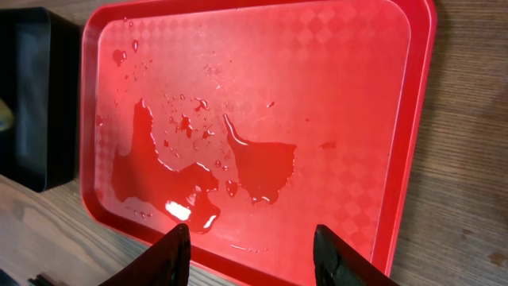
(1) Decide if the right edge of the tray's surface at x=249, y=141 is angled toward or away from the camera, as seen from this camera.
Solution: Toward
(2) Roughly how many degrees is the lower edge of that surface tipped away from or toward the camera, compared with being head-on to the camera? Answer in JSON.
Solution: {"direction": "away", "degrees": 4}
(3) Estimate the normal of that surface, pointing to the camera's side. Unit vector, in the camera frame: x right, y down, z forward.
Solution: [-0.41, 0.07, -0.91]
